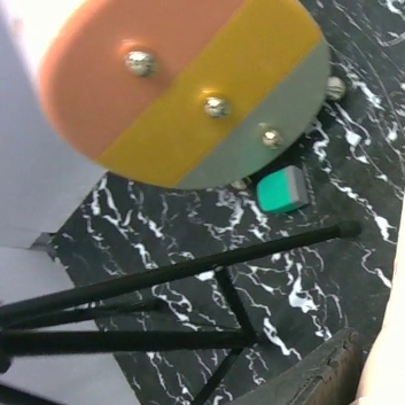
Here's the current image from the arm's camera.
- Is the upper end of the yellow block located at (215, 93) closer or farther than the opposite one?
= closer
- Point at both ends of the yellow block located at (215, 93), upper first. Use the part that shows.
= (303, 6) and (126, 183)
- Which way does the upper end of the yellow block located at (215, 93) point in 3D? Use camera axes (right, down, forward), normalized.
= [0.63, -0.66, -0.41]
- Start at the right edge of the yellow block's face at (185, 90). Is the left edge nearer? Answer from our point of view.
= yes
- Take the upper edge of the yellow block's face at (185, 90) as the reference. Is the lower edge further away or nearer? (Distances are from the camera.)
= further away
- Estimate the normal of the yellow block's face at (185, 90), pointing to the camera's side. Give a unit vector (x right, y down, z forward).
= [0.34, 0.71, -0.62]
